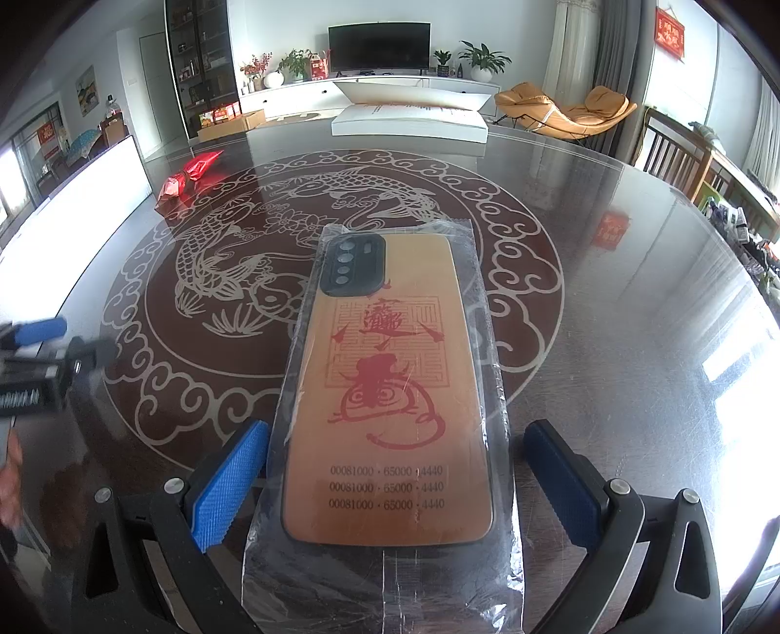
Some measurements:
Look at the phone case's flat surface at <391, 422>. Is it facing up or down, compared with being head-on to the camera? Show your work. Normal (right, down, forward): x=-0.04, y=-0.61, z=-0.79
Result: up
